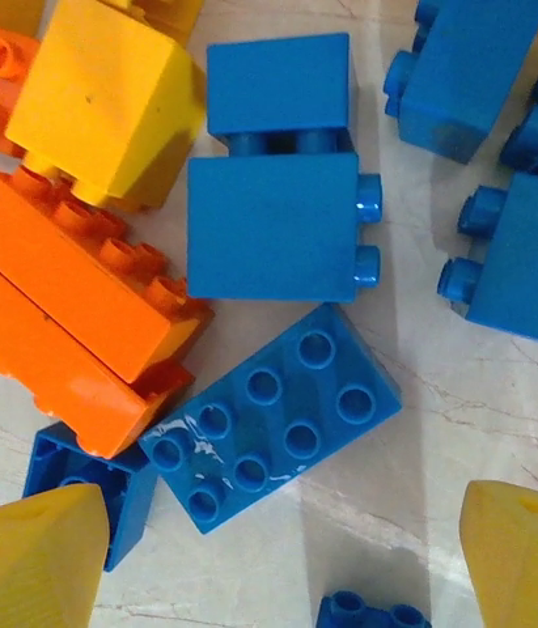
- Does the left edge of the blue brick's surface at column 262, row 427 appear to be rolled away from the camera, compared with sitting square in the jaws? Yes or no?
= yes
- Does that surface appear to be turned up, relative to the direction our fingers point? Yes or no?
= yes
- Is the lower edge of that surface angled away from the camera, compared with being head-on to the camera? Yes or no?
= yes
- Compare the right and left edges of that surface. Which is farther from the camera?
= the left edge
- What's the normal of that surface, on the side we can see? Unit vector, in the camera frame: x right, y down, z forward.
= [-0.24, 0.09, -0.97]
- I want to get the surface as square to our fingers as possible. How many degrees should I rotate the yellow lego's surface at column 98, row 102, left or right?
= turn it 13 deg right
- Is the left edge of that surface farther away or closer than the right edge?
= farther away
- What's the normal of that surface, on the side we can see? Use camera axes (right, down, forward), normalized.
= [-0.22, 0.10, -0.97]
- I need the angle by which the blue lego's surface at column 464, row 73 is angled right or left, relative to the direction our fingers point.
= 14 deg left
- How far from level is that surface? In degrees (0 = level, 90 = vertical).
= 1 deg
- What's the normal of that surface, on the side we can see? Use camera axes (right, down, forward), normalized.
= [-0.24, 0.07, -0.97]
